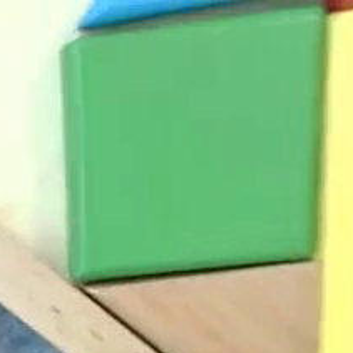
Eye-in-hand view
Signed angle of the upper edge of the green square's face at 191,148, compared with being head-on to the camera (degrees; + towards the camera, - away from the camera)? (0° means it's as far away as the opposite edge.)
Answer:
4
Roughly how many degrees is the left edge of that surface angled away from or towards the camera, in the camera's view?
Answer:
towards the camera by 16 degrees
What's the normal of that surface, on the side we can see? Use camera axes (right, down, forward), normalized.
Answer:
(0.26, 0.10, -0.96)
